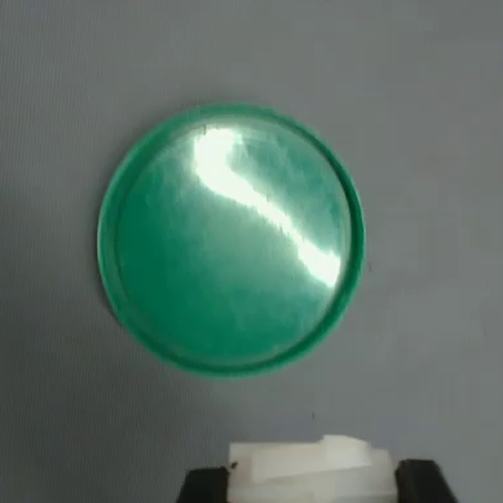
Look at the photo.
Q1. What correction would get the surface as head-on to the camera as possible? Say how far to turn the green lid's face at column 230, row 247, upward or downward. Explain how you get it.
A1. Normal (right, down, forward): (0.12, 0.13, -0.99)
Result: Turn it upward by 7 degrees

